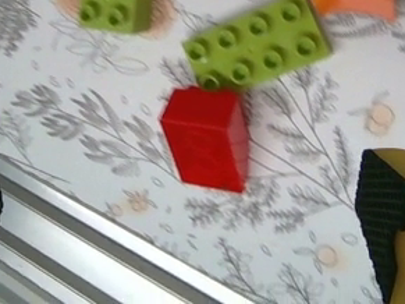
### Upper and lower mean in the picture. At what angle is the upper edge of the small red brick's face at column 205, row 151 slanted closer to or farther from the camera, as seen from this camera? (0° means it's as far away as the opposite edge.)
Closer by 54 degrees.

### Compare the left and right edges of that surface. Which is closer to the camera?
Right.

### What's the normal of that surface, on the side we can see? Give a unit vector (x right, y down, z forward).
x=-0.24, y=0.79, z=-0.57

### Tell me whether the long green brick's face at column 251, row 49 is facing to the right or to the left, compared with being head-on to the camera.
Left.

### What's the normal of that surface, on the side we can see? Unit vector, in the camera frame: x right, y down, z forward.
x=-0.37, y=0.27, z=-0.89

